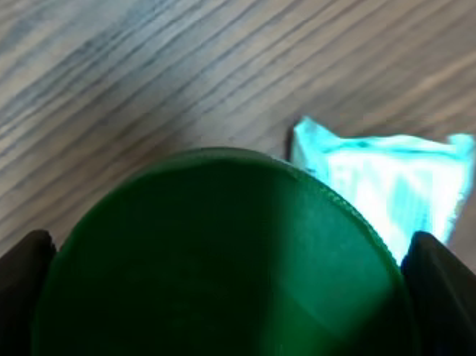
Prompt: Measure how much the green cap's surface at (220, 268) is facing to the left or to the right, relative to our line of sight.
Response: right by 2 degrees

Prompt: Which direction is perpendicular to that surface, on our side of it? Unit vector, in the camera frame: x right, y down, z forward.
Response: (0.08, 0.06, -1.00)

